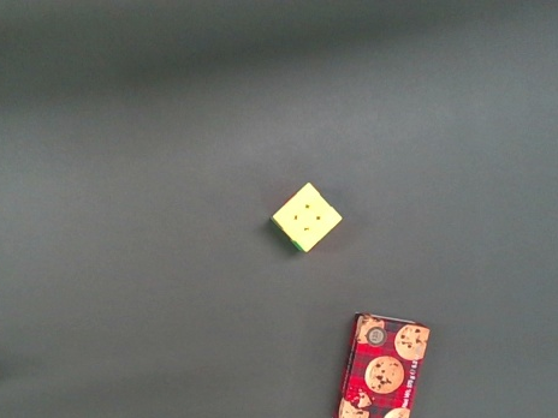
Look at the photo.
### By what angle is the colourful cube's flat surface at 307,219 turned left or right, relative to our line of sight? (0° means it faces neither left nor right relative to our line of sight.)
7° right

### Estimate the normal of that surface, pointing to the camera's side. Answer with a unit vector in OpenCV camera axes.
x=0.06, y=-0.06, z=-1.00

